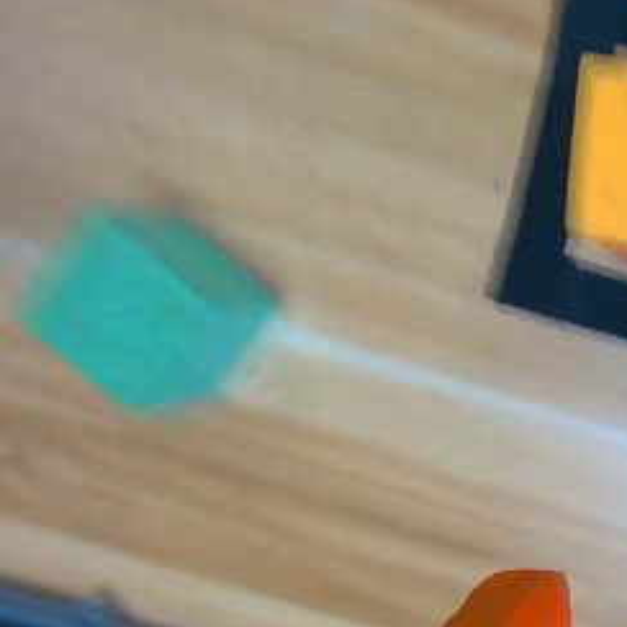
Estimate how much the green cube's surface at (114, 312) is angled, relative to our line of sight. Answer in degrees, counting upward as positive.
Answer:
-4
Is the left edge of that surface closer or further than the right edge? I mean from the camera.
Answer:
further
